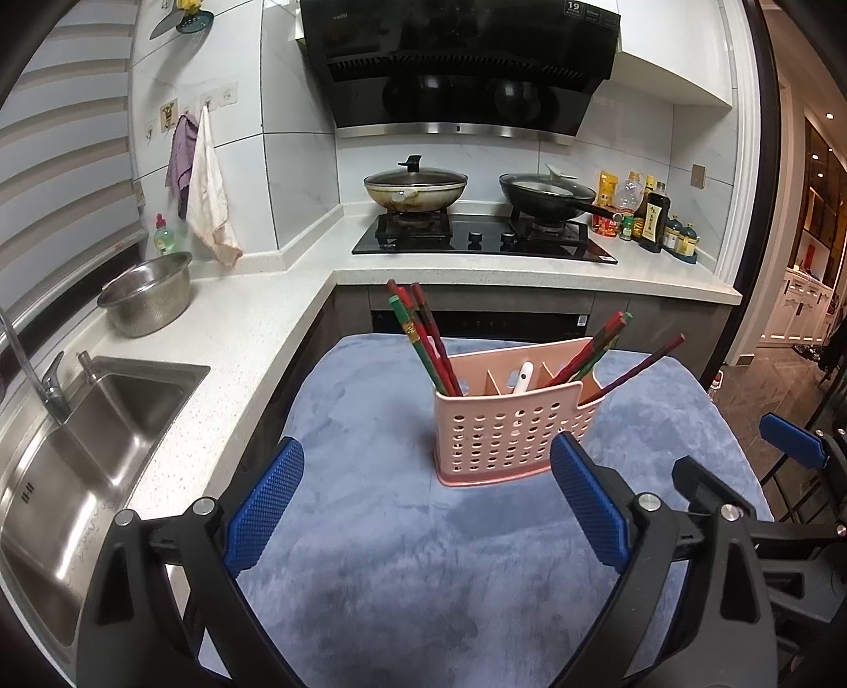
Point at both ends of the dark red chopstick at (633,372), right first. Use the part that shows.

(684,336) and (581,405)

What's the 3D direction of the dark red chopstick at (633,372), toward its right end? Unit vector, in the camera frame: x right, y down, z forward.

(0.43, -0.54, -0.72)

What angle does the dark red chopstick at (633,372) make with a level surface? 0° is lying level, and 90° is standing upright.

57 deg

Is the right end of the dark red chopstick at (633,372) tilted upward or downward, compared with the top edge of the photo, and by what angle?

upward by 34 deg

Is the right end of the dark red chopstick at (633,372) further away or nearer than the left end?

nearer

